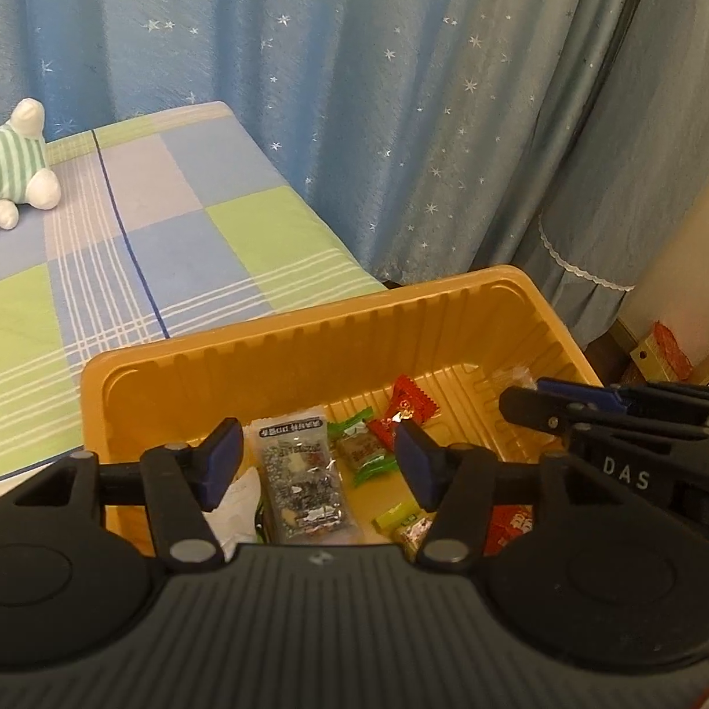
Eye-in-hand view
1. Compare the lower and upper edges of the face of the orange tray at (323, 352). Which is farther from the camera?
Lower.
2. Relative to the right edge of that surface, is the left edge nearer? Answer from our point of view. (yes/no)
Yes.
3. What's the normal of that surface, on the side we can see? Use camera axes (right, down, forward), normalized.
(0.41, 0.62, -0.67)
